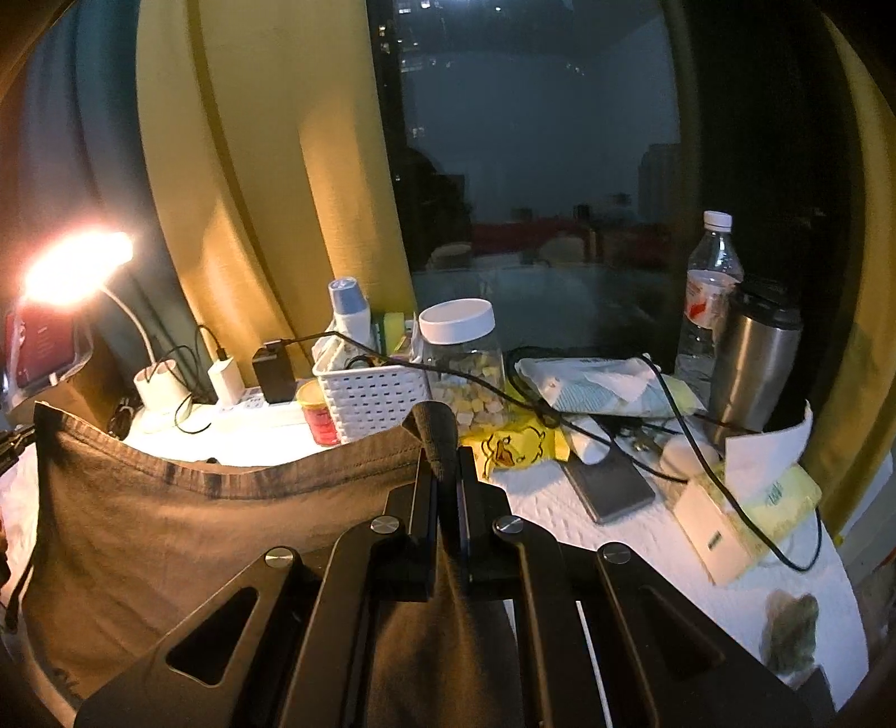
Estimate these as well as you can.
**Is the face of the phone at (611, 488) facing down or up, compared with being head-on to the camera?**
Up.

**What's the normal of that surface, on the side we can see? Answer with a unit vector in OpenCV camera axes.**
x=-0.13, y=-0.84, z=-0.53

